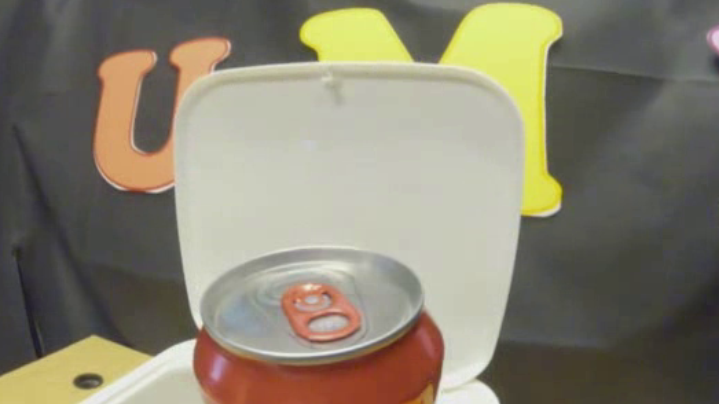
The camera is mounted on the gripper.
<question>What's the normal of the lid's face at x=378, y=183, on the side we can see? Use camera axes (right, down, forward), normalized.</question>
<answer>[-0.25, 0.19, -0.95]</answer>
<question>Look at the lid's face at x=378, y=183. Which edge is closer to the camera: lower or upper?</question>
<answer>upper</answer>
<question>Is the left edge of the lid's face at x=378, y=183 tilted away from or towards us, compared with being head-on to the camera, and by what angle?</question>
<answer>12° away</answer>
